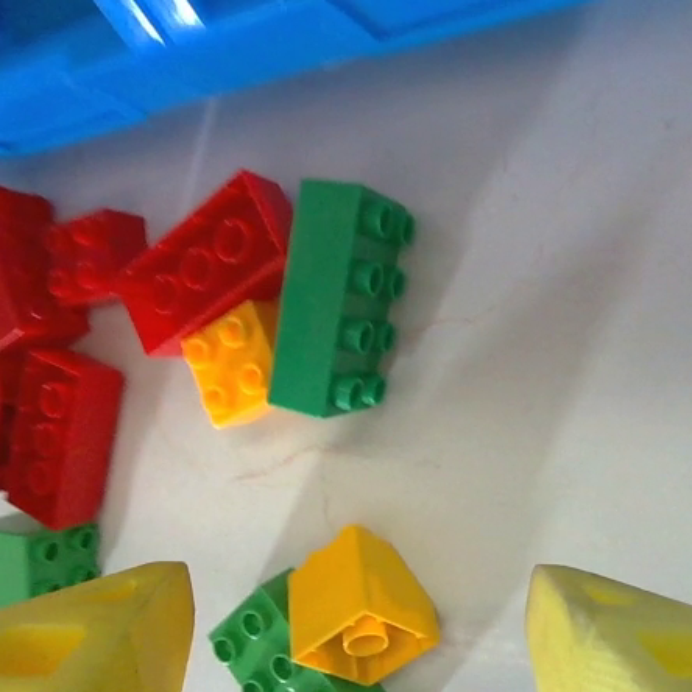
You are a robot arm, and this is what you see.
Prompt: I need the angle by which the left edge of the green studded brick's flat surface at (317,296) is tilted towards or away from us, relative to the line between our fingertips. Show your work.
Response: Normal (right, down, forward): (-0.45, 0.00, -0.89)
Line between the fingertips: (1.00, 0.00, -0.02)
Result: 25 degrees away.

